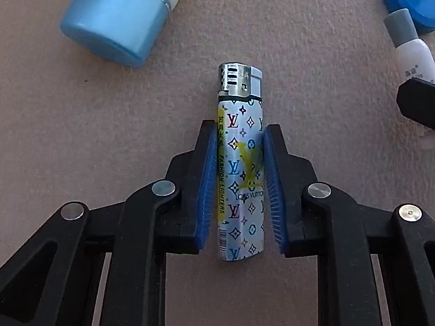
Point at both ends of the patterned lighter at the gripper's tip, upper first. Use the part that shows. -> (x=238, y=63) and (x=242, y=260)
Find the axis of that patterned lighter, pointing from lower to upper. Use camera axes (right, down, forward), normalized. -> x=-0.01, y=-1.00, z=-0.09
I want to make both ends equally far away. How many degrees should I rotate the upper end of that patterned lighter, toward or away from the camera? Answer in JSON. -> {"turn": "away", "degrees": 6}
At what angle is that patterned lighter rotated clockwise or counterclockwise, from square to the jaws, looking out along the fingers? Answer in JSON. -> {"direction": "counterclockwise", "degrees": 1}
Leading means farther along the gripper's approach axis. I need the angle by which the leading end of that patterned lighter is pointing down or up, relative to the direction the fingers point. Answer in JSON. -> {"direction": "up", "degrees": 59}
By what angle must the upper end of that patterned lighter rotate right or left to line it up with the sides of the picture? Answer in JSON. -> {"turn": "right", "degrees": 1}
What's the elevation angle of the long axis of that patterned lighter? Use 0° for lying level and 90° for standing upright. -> 5 degrees
